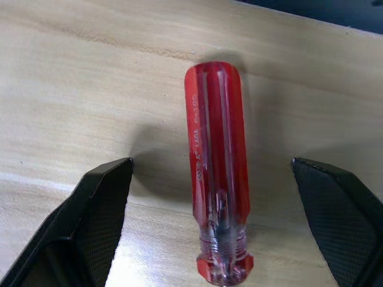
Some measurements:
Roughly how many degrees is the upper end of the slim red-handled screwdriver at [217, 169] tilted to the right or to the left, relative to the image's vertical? 4 deg left
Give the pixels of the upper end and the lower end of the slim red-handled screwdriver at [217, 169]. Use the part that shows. [209, 62] and [226, 286]
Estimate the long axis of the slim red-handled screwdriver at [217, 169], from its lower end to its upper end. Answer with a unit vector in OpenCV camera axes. [-0.08, -1.00, 0.03]
